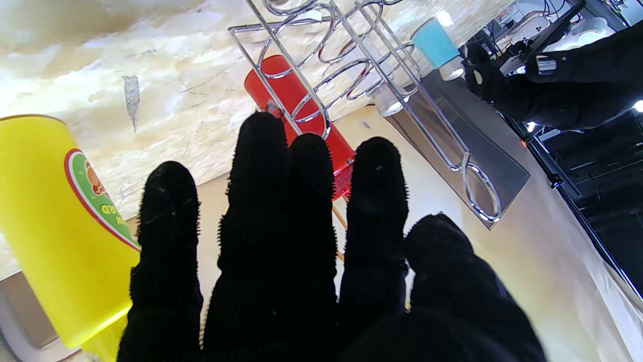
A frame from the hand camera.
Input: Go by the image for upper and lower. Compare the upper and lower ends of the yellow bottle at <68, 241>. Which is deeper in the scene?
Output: The upper end
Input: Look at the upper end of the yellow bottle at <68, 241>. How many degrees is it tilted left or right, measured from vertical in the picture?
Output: 19 deg left
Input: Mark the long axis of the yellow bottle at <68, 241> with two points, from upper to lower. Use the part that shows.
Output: <26, 115> and <112, 361>
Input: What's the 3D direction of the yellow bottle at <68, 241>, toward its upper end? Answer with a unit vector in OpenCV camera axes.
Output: [-0.49, -0.86, 0.15]
